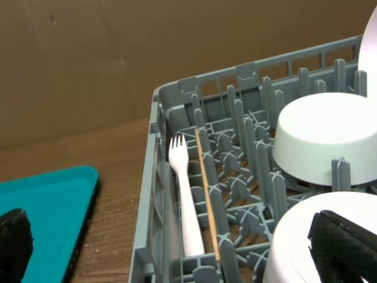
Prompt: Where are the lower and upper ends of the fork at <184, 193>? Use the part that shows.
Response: <195, 255> and <174, 136>

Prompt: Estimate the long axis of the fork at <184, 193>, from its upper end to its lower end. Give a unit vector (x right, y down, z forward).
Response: [0.17, 0.83, -0.53]

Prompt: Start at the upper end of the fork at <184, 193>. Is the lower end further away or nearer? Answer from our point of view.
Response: nearer

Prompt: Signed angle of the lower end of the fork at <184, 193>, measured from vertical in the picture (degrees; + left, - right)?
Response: -10

